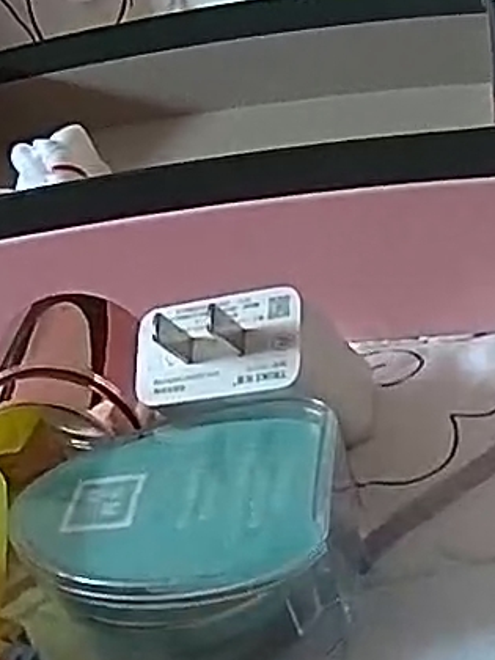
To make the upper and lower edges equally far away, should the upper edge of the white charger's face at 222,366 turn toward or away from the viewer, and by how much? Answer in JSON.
{"turn": "toward", "degrees": 19}
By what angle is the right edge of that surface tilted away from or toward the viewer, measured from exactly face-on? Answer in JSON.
{"direction": "toward", "degrees": 27}
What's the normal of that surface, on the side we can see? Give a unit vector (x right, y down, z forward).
x=-0.41, y=-0.33, z=-0.85
